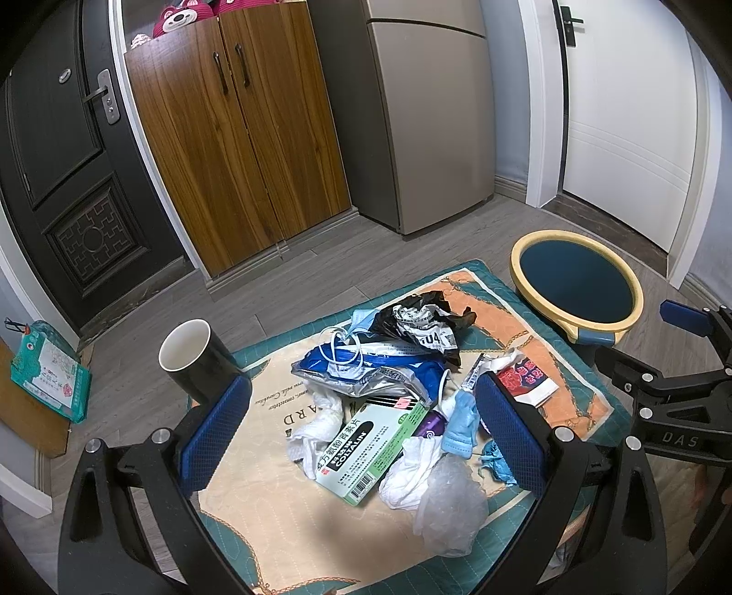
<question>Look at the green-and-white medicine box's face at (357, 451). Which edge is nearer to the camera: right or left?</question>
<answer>Right.</answer>
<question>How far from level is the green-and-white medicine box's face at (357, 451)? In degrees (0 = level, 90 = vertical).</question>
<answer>32 degrees.</answer>
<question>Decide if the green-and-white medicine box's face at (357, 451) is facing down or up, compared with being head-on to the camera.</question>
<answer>Up.</answer>
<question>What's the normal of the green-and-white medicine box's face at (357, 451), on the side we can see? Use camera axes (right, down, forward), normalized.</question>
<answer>(-0.50, -0.83, -0.25)</answer>
